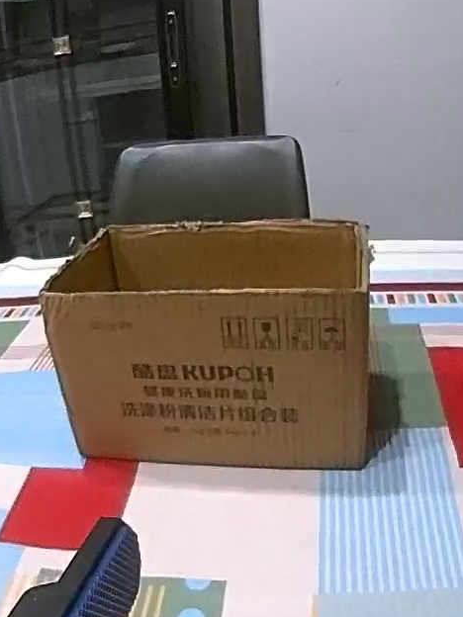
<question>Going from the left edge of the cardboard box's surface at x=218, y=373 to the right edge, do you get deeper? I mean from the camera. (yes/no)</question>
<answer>no</answer>
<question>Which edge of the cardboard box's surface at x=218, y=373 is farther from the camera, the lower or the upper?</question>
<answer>lower</answer>
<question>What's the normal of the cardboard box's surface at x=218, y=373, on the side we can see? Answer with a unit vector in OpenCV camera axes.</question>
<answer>[-0.19, 0.45, -0.87]</answer>
